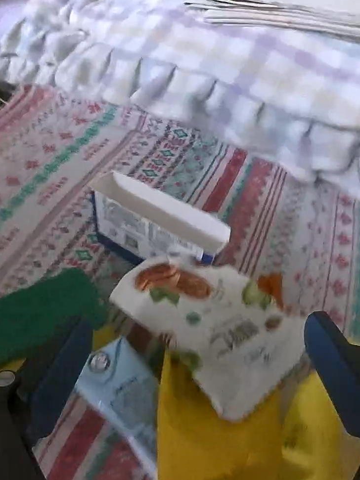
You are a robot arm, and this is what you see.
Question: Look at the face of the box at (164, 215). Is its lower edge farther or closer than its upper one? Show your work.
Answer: Normal (right, down, forward): x=0.01, y=-0.40, z=-0.92
Result: Closer

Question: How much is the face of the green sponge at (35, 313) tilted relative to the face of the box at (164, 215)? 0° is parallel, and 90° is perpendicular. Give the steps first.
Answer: Normal (right, down, forward): x=0.03, y=-0.83, z=-0.55
Other normal: x=0.01, y=-0.40, z=-0.92
Result: 33°

